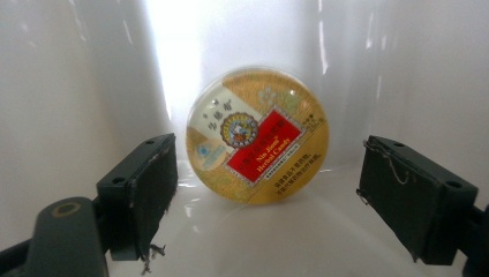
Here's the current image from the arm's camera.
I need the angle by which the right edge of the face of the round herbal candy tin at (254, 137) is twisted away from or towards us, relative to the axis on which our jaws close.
1° away from us
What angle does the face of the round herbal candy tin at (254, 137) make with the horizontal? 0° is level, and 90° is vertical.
1°
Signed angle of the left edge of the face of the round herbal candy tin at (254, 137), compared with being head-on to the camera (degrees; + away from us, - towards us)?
-4
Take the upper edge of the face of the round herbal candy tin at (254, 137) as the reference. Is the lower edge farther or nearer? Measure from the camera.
farther
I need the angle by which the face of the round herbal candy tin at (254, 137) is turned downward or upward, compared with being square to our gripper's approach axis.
3° downward
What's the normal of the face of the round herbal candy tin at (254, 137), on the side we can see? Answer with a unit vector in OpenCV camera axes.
x=0.02, y=0.36, z=-0.93
